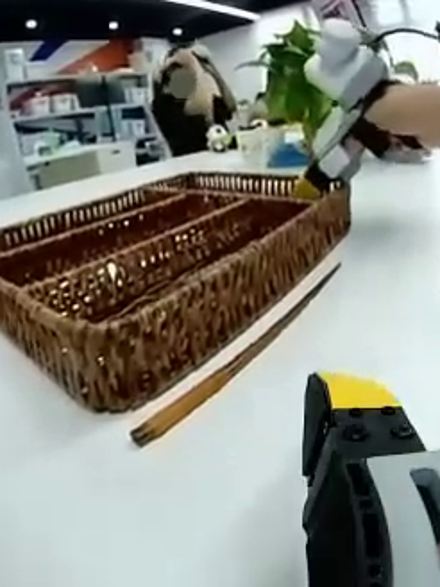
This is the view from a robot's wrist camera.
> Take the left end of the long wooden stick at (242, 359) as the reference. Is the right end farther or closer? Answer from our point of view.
farther
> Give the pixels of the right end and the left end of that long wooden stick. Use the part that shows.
(340, 263) and (133, 441)
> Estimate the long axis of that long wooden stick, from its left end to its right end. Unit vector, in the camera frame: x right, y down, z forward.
[0.60, -0.38, 0.70]
